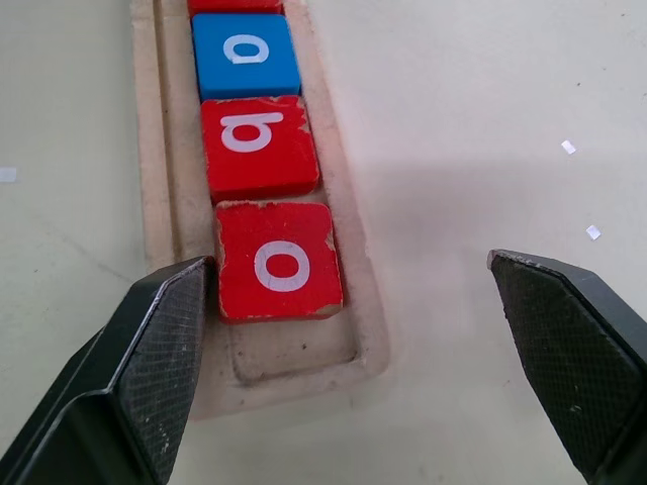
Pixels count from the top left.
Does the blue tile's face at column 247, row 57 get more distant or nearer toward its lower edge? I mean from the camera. Nearer.
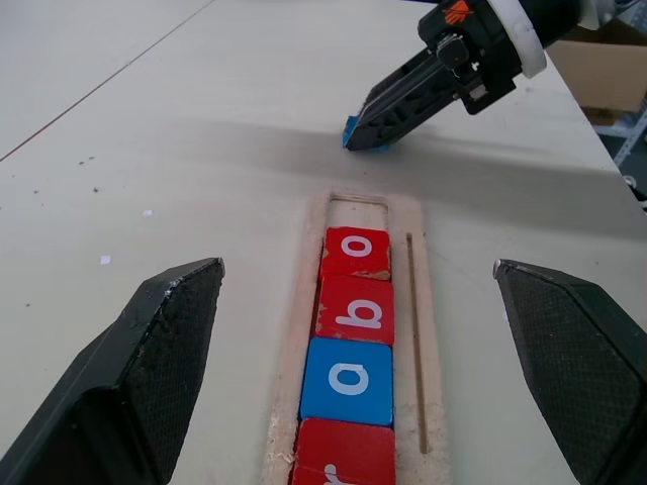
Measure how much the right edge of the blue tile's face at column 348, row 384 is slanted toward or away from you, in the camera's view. Away from me by 5°.
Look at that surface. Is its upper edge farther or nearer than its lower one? Farther.
